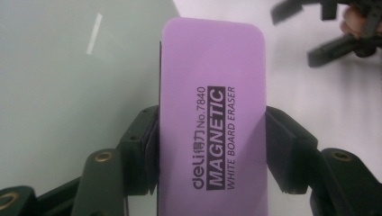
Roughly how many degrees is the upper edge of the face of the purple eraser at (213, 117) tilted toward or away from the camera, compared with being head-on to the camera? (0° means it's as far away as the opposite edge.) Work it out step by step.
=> Normal (right, down, forward): (0.11, -0.12, -0.99)
Result: away by 4°
